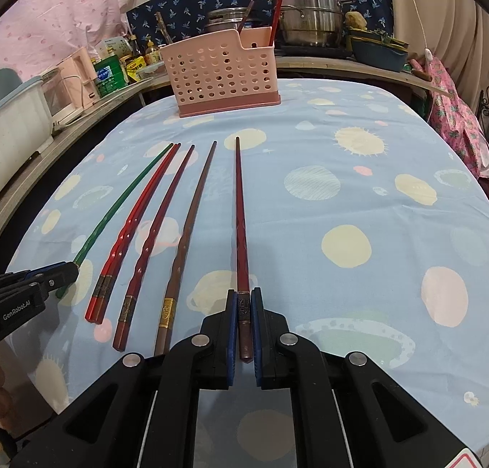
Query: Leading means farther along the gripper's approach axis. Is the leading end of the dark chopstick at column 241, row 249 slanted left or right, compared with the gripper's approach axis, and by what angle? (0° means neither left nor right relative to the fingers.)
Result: left by 3°
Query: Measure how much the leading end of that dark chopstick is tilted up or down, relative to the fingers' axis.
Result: up by 35°
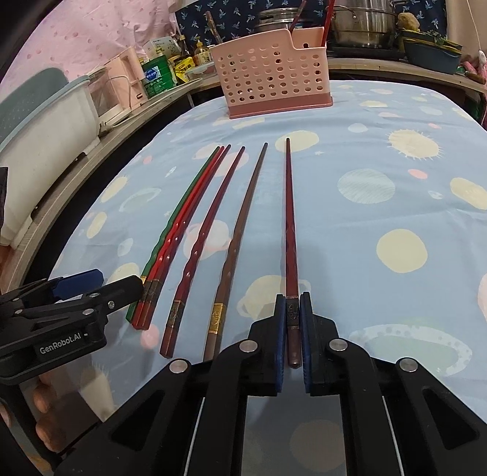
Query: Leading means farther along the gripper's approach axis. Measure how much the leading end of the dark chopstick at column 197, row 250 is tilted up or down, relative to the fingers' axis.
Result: up by 38°
